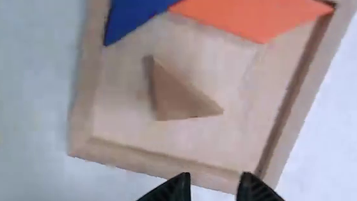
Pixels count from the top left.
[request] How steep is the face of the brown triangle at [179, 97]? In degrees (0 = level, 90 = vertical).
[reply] 0°
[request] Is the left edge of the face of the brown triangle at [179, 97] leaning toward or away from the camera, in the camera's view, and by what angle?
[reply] 5° away
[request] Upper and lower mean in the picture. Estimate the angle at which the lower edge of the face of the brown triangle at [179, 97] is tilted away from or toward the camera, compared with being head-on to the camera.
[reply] 13° away
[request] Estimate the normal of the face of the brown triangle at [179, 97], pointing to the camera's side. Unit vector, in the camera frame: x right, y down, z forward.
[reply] (-0.09, 0.24, -0.97)
